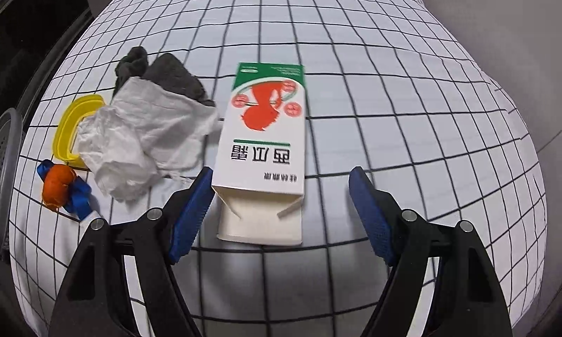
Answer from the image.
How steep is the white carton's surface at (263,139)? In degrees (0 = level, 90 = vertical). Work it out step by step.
Normal (right, down, forward): (0.06, -0.37, -0.93)
Up: (0.03, -0.36, -0.93)
Result: 2°

